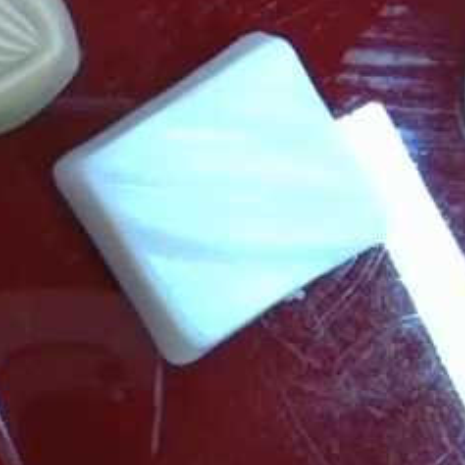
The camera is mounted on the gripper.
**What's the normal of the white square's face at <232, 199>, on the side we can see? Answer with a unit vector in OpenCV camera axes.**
(0.45, -0.17, -0.87)

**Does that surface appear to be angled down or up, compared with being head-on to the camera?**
up

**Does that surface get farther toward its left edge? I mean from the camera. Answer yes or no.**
no

